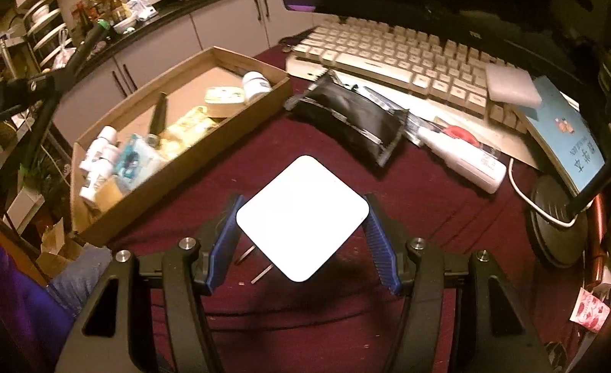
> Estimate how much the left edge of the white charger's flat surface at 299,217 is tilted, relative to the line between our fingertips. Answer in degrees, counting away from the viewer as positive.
1
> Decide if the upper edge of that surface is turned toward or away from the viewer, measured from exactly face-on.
Away
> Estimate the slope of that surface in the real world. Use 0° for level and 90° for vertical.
9 degrees
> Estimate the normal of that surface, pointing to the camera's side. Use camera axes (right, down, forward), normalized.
(-0.01, -0.42, -0.91)
